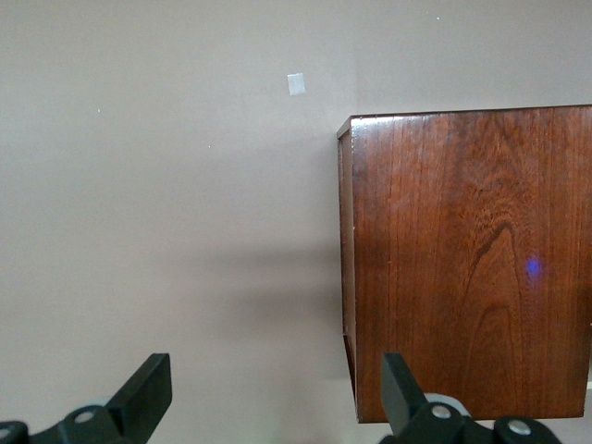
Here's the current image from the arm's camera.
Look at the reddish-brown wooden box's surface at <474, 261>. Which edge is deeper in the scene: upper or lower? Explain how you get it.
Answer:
Normal (right, down, forward): x=-0.03, y=0.17, z=-0.98
Result: lower
